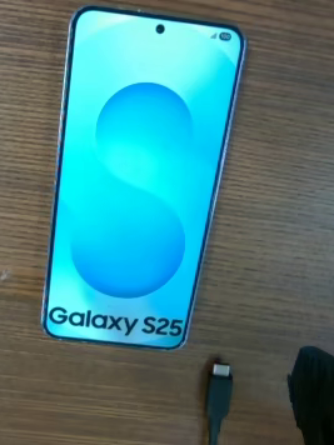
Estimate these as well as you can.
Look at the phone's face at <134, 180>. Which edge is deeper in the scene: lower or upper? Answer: Lower.
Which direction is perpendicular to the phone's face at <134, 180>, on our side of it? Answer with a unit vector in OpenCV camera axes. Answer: [0.18, 0.24, -0.95]
